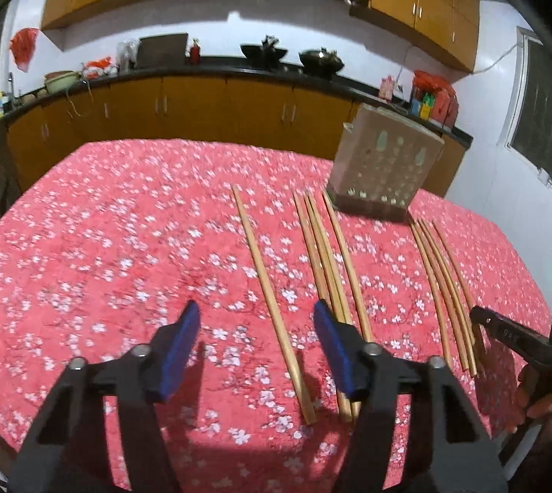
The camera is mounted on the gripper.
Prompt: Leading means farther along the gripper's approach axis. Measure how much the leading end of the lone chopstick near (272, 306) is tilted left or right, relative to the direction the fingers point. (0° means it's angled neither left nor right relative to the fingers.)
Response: Left by 15 degrees

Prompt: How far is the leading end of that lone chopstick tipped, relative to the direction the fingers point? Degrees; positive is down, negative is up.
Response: -30

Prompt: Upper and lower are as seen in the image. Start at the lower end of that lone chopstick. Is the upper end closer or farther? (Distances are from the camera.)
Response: Farther

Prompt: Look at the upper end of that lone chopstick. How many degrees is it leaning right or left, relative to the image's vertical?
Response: Left by 18 degrees

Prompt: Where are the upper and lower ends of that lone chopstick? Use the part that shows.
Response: (234, 185) and (311, 424)

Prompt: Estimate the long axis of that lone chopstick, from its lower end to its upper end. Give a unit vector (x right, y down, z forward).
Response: (-0.29, -0.69, 0.66)

